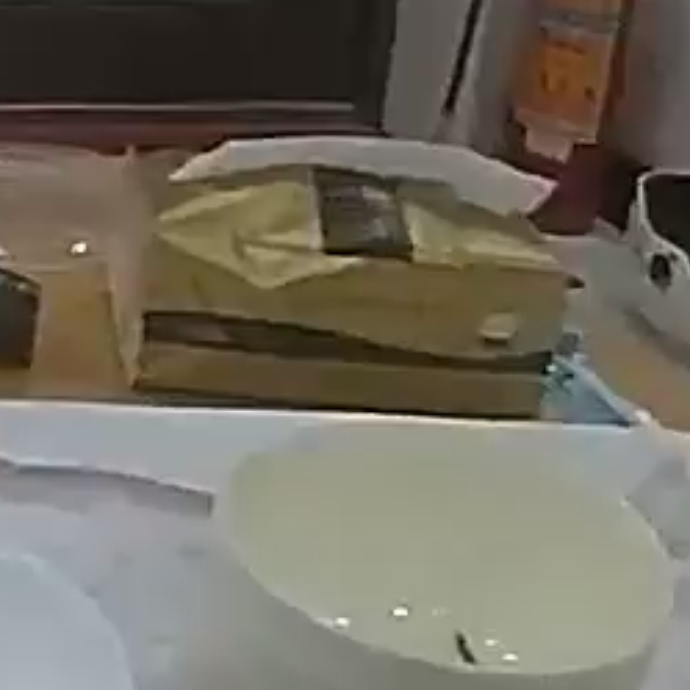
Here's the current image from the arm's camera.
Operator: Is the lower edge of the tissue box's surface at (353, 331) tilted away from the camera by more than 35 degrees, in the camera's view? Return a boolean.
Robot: False
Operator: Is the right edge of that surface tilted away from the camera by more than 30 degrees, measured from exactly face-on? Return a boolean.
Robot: False
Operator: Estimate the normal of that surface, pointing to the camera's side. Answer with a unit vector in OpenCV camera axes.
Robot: (0.22, 0.33, -0.92)
